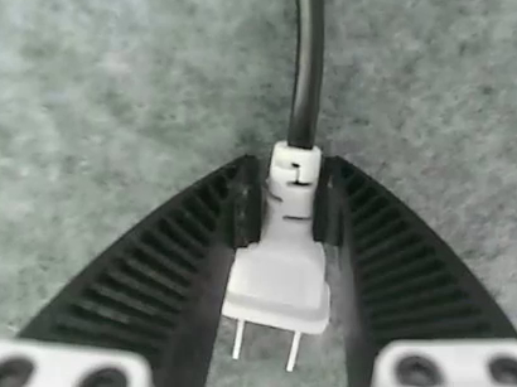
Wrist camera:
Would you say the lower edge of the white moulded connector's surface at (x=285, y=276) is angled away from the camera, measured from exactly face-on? yes
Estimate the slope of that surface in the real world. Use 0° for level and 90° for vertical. 12°
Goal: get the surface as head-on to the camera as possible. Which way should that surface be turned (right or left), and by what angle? turn it 9° right
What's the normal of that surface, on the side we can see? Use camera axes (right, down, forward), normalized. [-0.18, 0.32, -0.93]
